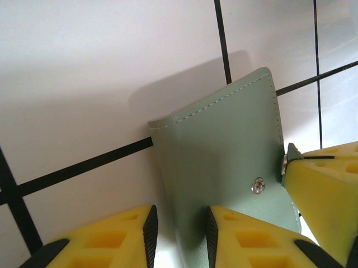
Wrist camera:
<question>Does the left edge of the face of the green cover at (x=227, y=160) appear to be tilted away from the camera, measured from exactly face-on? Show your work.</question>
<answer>Normal (right, down, forward): (0.52, 0.10, -0.85)
Result: No</answer>
